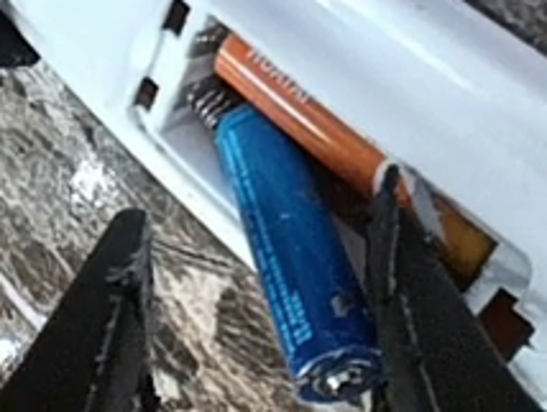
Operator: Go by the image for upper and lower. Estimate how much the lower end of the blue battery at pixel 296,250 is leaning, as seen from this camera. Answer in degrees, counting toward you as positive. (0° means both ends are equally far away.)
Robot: 35
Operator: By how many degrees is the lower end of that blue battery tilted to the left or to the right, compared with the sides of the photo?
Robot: 21° right
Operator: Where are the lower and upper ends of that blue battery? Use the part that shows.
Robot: 354,399 and 240,100
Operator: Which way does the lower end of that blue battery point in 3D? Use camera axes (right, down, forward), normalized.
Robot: [0.27, 0.76, -0.60]
